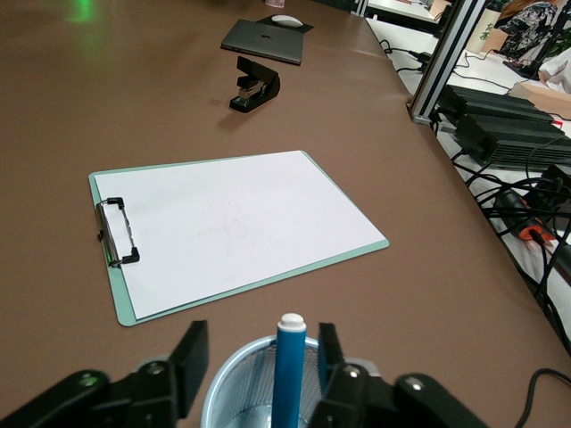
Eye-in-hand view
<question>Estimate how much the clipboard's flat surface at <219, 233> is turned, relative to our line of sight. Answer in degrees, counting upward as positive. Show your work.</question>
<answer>Normal (right, down, forward): x=0.20, y=-0.75, z=-0.63
Result: 46</answer>
